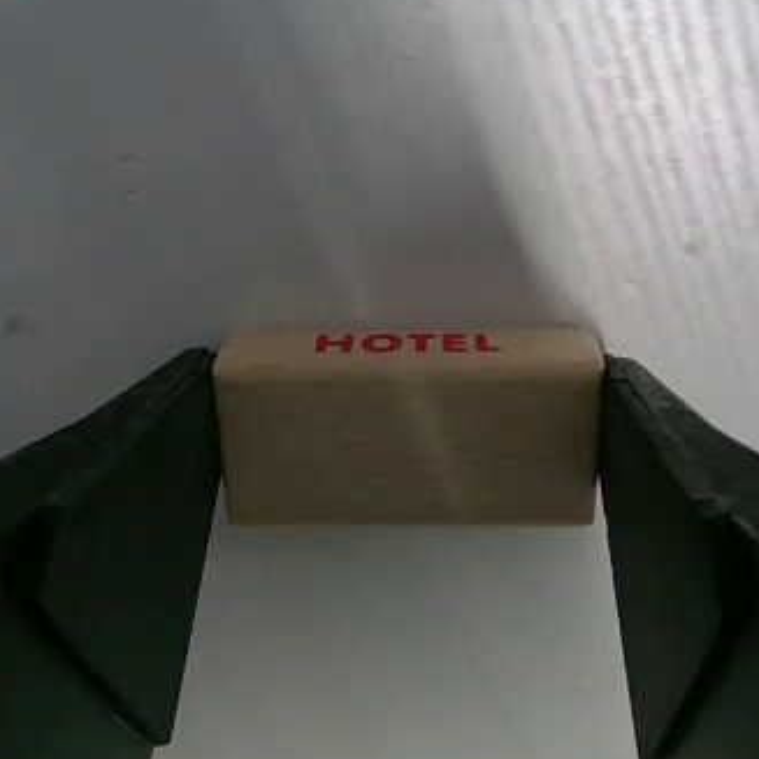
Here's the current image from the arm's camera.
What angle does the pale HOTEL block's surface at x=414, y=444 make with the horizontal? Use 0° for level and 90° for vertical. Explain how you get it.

Normal (right, down, forward): [-0.07, 0.43, -0.90]
Up: [-0.01, 0.44, -0.90]
Result: 4 degrees

